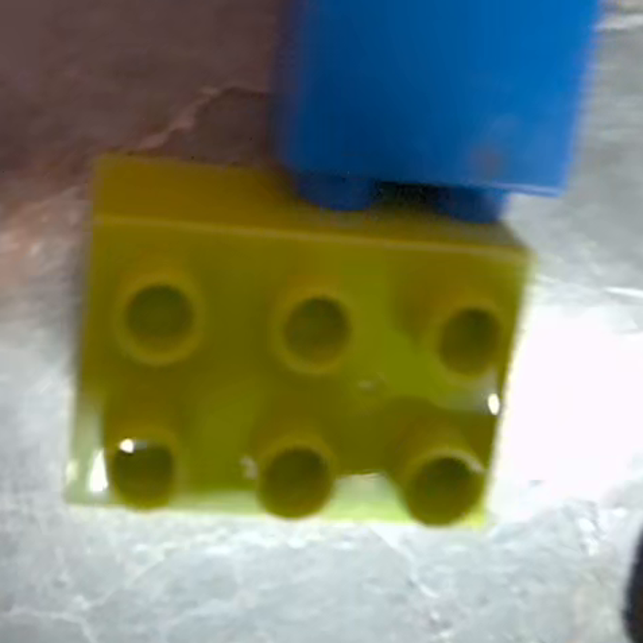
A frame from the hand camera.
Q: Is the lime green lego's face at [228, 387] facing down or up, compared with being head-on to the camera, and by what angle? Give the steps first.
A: Normal (right, down, forward): [0.17, 0.42, -0.89]
Result: 29° down
